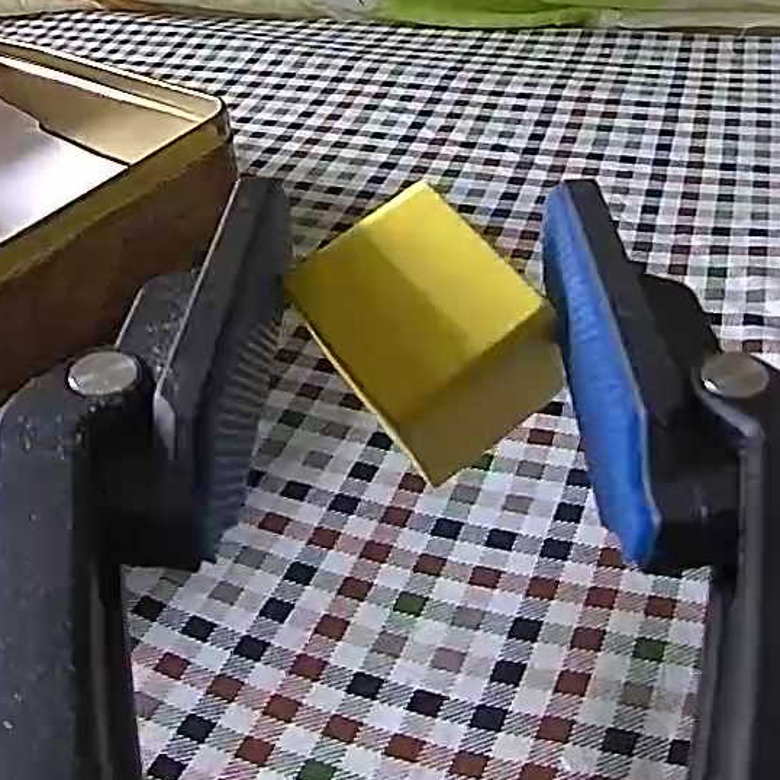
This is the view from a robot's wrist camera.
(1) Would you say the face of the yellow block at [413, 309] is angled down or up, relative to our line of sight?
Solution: up
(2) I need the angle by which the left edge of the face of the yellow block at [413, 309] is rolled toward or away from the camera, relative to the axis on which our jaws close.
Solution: away from the camera by 11 degrees
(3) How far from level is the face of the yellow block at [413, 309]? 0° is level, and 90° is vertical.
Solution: 28 degrees
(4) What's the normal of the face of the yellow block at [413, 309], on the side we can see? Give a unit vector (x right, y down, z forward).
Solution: x=-0.21, y=-0.30, z=-0.93
